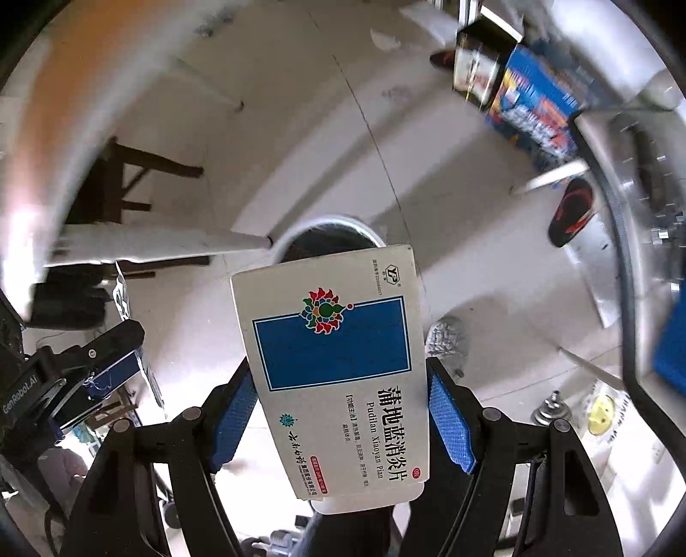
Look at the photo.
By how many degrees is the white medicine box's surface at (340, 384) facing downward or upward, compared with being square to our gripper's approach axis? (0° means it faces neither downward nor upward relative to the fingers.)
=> 11° up
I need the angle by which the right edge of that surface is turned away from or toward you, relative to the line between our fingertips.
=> 2° away
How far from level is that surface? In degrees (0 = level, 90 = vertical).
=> 18°
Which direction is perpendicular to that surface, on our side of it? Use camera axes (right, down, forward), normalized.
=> [0.04, 0.02, -1.00]
